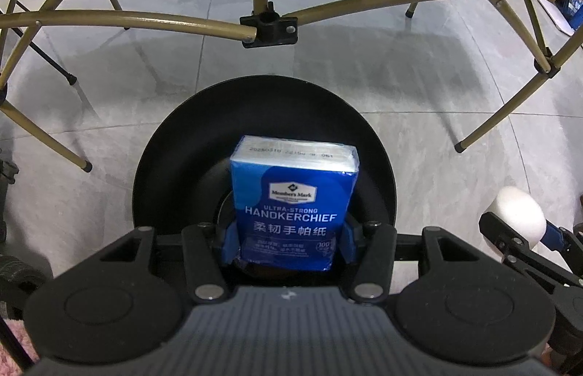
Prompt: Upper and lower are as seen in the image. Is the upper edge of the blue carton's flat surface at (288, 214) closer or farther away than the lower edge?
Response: Closer

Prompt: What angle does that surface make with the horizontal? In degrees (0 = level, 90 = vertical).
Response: 47°

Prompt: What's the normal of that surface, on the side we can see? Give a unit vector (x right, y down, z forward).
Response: (-0.07, 0.55, -0.83)

